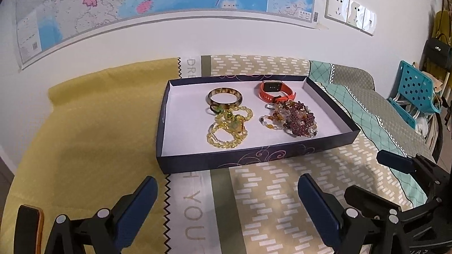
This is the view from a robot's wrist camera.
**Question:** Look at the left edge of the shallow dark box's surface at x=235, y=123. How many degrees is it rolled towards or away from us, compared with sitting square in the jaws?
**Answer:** Towards by 2 degrees.

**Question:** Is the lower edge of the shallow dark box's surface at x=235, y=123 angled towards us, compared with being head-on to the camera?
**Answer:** Yes.

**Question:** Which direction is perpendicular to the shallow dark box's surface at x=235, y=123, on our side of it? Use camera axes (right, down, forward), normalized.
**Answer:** (0.05, -0.73, -0.68)

